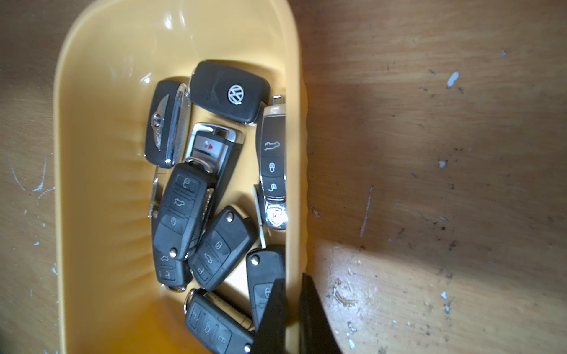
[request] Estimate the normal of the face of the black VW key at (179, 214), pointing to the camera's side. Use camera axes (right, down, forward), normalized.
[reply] (-0.31, 0.07, -0.95)
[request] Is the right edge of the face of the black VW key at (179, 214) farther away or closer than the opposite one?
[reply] Closer
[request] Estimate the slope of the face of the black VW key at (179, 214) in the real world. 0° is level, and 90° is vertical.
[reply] 3°
